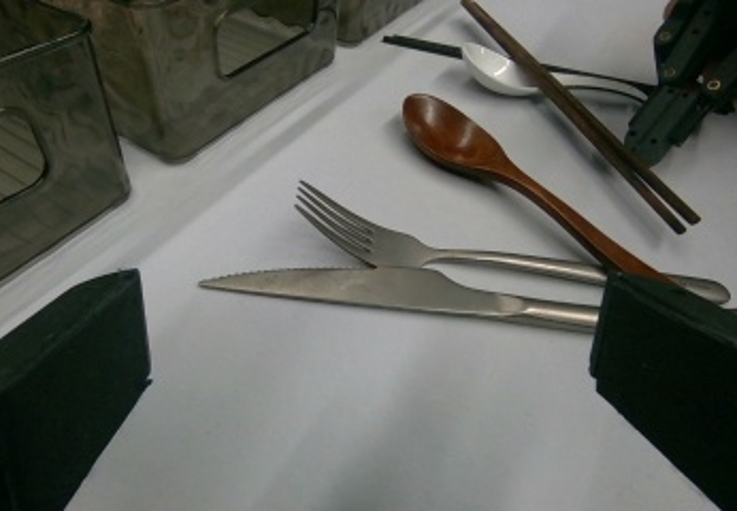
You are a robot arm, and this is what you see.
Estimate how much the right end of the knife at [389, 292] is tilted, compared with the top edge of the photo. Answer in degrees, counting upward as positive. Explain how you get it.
Ends: right [597, 314]; left [202, 272]
Result: -6
